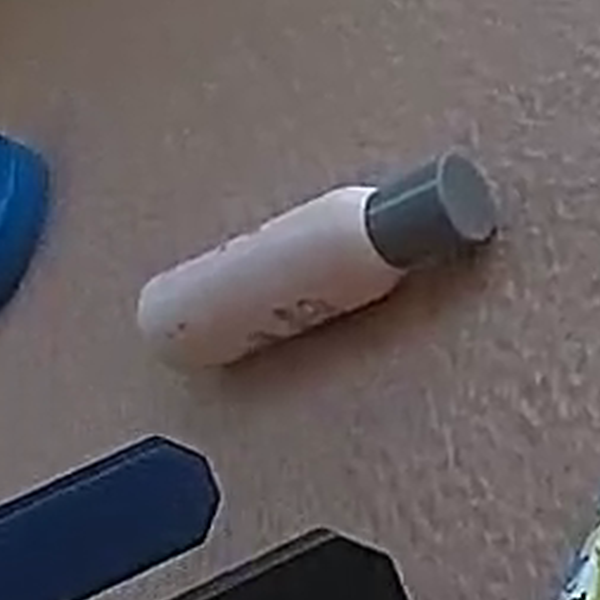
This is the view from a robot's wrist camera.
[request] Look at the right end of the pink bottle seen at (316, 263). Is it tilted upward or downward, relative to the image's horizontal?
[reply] Up
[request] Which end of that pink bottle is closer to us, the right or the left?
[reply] Right
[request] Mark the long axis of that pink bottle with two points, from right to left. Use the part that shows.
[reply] (490, 189) and (144, 339)
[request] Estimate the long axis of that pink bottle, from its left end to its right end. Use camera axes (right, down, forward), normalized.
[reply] [0.76, -0.31, -0.57]
